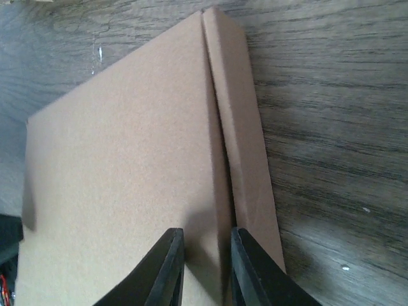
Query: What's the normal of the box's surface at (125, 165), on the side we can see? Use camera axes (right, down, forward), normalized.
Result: [-0.60, -0.08, -0.79]
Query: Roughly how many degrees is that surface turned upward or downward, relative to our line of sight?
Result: 4° upward.
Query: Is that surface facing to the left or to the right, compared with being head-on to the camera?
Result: To the left.
